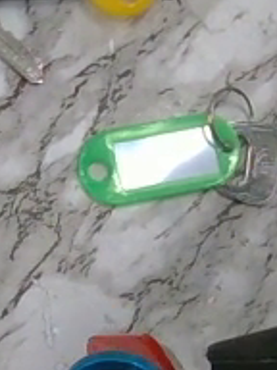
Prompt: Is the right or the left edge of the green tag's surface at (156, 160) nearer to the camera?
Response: Left.

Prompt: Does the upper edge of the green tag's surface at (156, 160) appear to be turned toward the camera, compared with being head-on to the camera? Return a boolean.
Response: False

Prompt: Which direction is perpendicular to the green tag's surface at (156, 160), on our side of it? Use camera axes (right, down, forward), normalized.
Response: [0.11, -0.26, -0.96]

